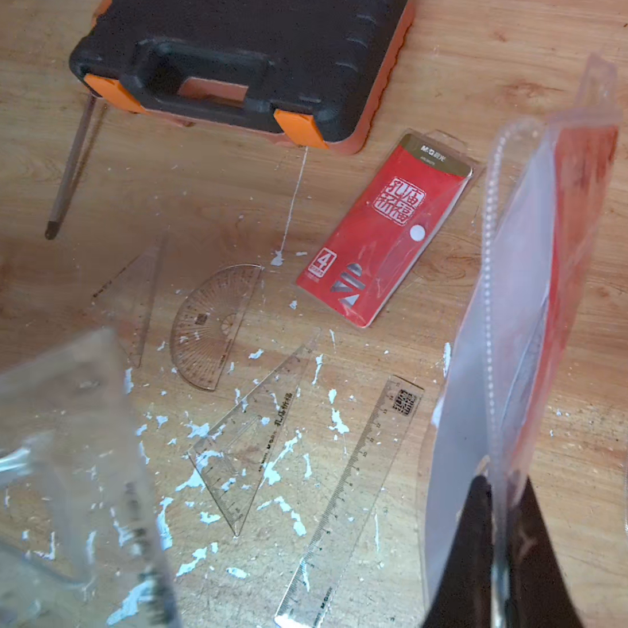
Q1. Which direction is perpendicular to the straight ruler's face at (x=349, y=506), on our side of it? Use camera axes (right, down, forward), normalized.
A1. x=-0.44, y=-0.27, z=-0.85

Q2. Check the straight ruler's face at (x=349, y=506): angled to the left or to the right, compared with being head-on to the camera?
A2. To the left.

